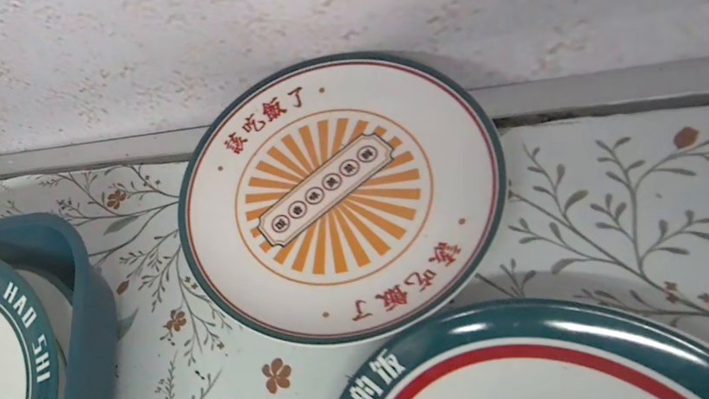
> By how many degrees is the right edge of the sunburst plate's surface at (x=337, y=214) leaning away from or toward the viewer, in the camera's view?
13 degrees toward.
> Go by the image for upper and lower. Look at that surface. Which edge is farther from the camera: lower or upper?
Upper.
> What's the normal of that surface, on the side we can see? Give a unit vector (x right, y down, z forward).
x=-0.18, y=-0.48, z=-0.86
